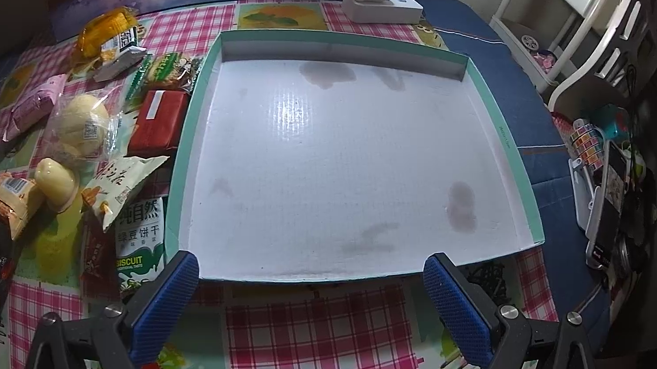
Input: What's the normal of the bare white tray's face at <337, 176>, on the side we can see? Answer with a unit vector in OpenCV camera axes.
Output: [0.16, -0.43, -0.89]
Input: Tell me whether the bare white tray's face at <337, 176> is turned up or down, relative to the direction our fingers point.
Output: Up.
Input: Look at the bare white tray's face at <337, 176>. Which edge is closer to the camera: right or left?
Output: Left.
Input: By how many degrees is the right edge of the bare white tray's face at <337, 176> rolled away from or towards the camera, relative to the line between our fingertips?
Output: Away by 5°.
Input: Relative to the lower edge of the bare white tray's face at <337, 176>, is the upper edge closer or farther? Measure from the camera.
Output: Farther.
